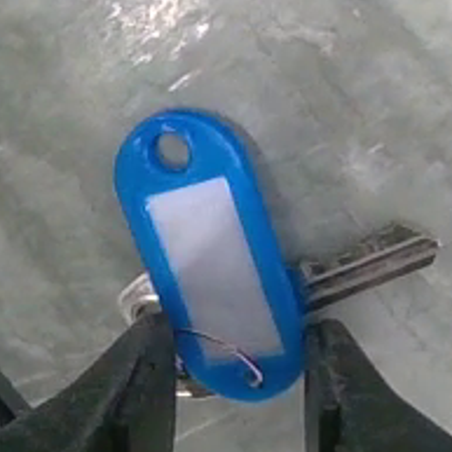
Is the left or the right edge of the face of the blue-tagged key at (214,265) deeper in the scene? left
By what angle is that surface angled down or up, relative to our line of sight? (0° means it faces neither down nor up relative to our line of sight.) down by 27 deg
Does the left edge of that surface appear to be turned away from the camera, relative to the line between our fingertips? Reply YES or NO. YES
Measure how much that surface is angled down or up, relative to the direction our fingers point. up by 27 deg
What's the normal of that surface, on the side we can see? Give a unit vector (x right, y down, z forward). [-0.21, 0.40, -0.89]
